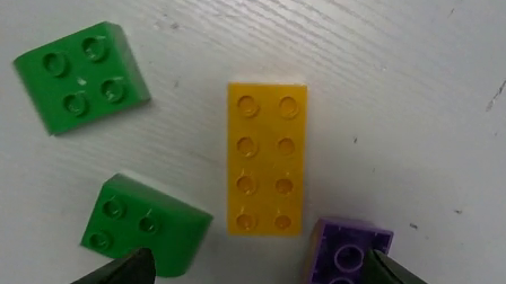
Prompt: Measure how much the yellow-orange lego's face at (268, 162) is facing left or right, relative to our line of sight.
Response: left by 2 deg

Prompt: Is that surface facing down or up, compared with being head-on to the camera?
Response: down

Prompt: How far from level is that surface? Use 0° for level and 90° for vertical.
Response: 3 deg

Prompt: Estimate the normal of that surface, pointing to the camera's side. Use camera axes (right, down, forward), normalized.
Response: [-0.06, 0.13, -0.99]

